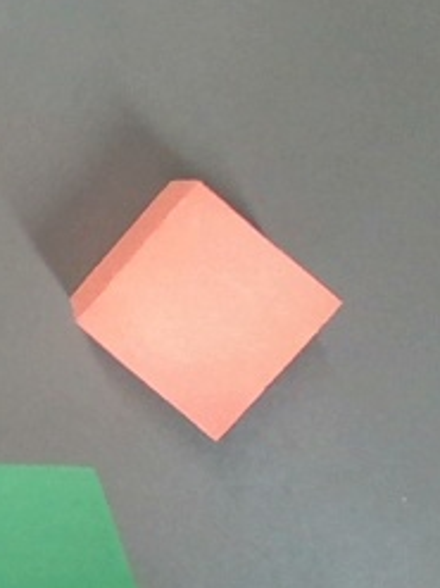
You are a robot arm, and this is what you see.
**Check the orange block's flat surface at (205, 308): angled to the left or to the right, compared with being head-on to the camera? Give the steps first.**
Normal (right, down, forward): [0.18, 0.14, -0.97]
Result: to the right

